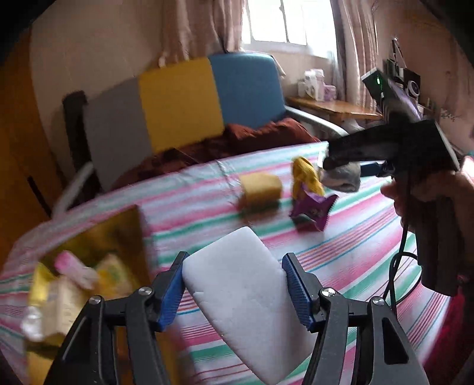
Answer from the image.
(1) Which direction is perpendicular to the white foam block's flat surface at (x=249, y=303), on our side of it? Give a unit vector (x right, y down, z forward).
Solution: (0.08, -0.64, -0.77)
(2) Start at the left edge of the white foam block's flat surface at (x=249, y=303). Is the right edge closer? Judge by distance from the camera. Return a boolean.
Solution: false
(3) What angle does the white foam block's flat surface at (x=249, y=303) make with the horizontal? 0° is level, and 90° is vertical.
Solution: 17°
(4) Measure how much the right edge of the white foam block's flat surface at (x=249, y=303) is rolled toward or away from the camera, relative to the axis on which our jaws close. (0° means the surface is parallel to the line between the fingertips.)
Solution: 3° away
